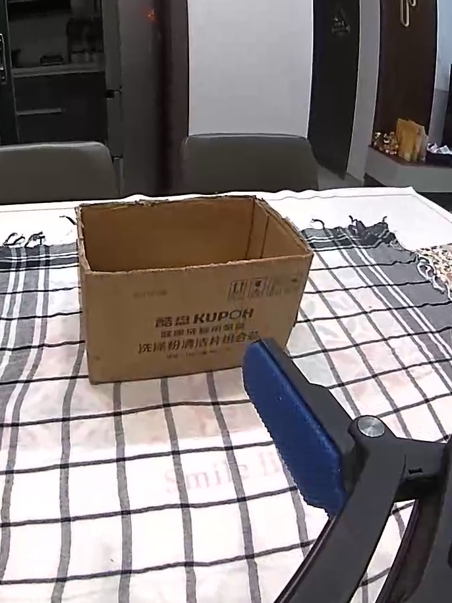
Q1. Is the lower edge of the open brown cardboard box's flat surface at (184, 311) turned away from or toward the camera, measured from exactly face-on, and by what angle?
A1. 41 degrees away

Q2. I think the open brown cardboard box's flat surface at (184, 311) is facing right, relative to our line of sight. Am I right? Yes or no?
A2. yes

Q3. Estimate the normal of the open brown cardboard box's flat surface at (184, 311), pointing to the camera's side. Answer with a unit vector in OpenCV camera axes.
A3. (0.31, 0.62, -0.72)

